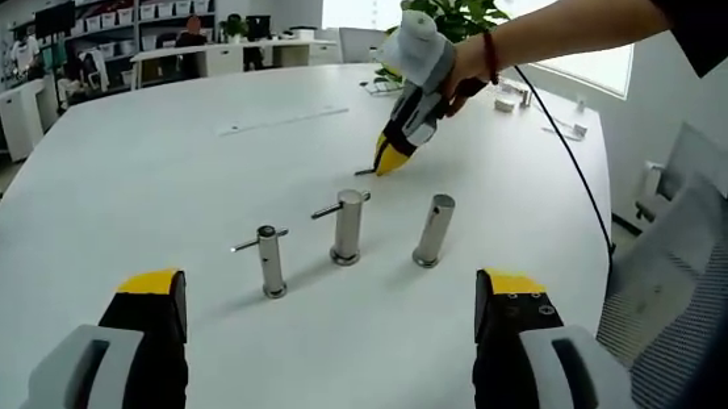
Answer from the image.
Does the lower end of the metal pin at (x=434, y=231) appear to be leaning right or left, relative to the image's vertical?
Left.
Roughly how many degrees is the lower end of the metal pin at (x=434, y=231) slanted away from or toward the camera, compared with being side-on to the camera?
Away by 40 deg.
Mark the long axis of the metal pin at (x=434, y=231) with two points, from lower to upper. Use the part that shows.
(x=421, y=266) and (x=445, y=194)
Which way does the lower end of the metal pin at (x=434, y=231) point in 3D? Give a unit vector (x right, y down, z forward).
[-0.09, 0.80, 0.59]
